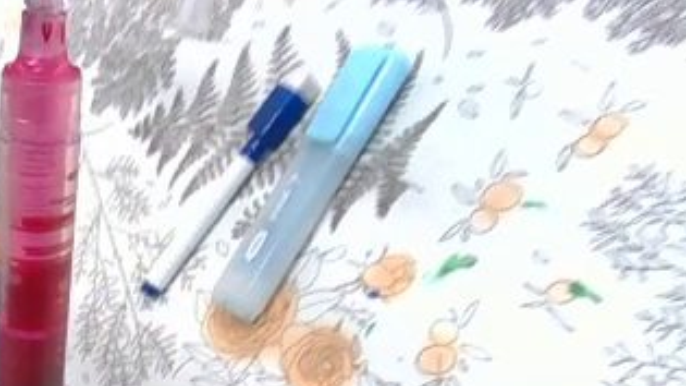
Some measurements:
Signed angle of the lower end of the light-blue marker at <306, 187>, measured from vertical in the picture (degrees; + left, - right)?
31
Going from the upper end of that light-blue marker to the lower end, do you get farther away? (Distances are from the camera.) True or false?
False.
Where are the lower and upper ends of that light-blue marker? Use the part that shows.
<230, 313> and <391, 46>
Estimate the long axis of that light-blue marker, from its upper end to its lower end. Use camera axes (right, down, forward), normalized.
x=-0.48, y=0.85, z=-0.22
